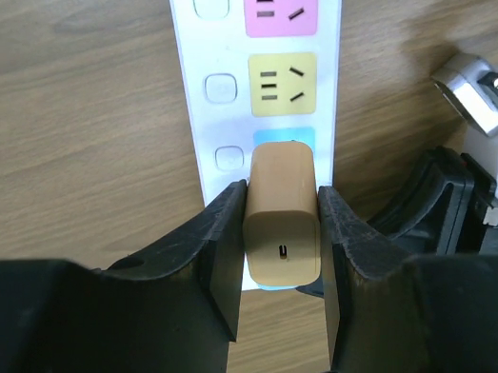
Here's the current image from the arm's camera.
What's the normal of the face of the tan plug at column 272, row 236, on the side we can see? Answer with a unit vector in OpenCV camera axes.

[-0.06, 0.56, -0.82]

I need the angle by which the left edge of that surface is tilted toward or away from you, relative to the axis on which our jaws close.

toward by 3°

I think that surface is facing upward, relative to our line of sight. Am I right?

no

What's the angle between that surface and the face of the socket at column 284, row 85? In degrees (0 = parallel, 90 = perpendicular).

6°

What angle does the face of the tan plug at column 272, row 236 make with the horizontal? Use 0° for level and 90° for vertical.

5°

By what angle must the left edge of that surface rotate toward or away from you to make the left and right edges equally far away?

0°

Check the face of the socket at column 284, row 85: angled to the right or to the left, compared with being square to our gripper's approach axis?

right

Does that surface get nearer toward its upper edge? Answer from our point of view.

yes

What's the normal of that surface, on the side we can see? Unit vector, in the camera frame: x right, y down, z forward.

[0.04, 0.60, -0.80]

